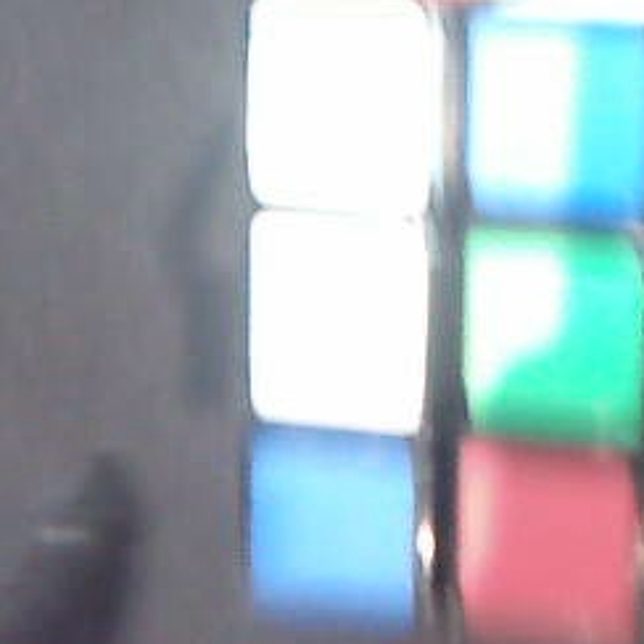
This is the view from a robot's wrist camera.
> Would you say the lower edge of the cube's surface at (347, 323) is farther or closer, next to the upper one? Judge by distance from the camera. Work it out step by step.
Normal (right, down, forward): [-0.38, 0.34, -0.86]
Result: farther
